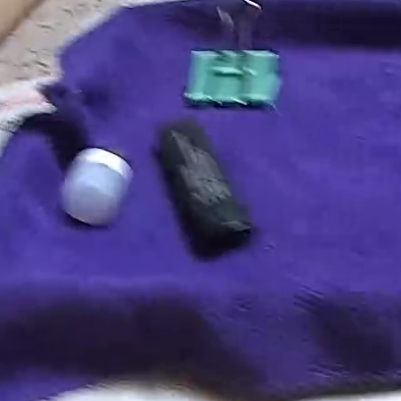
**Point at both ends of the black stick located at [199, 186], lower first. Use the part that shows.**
[225, 253] and [175, 120]

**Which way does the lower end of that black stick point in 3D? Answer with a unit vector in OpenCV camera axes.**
x=0.26, y=0.65, z=-0.71

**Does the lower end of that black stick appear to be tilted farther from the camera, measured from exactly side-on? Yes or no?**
No

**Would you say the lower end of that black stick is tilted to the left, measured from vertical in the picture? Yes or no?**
No

